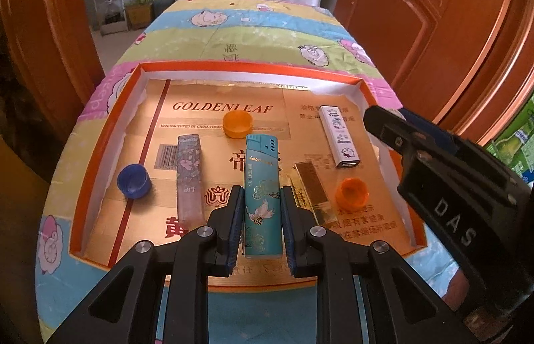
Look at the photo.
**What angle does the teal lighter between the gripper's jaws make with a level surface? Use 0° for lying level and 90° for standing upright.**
3 deg

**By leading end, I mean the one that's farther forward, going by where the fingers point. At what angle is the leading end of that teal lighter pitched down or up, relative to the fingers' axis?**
up by 40 deg

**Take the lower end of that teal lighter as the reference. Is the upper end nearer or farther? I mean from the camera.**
farther

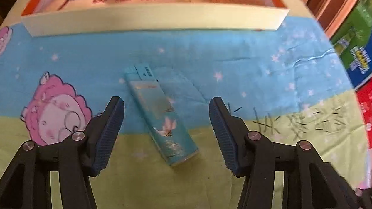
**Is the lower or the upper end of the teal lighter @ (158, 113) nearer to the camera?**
lower

